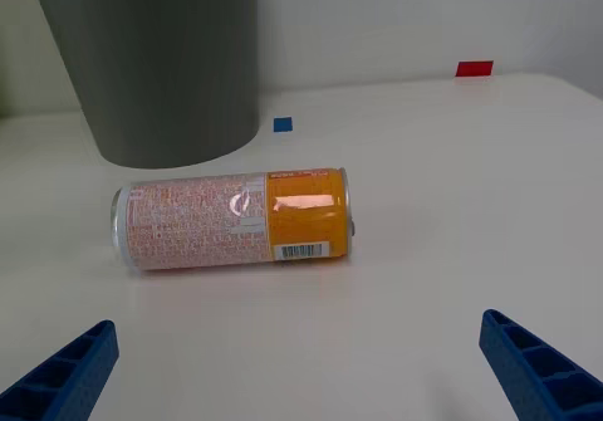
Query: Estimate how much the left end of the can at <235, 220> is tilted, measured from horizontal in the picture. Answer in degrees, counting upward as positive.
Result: -4
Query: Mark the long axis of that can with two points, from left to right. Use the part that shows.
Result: <111, 229> and <352, 211>
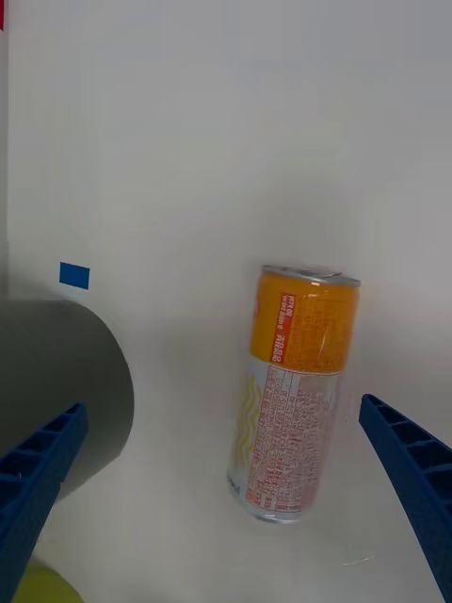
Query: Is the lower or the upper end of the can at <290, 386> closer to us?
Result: the upper end
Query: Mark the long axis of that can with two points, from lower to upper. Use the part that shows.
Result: <263, 519> and <314, 266>
